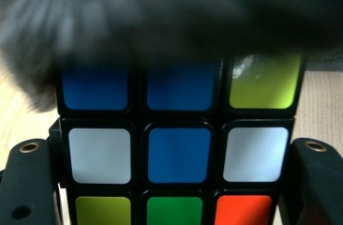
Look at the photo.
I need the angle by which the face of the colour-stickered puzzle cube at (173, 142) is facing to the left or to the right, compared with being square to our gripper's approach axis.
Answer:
2° left
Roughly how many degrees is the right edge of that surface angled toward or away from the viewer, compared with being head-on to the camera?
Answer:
6° away
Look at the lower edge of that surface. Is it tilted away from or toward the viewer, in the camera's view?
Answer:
away
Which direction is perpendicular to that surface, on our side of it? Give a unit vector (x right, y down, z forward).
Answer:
x=0.10, y=0.18, z=-0.98
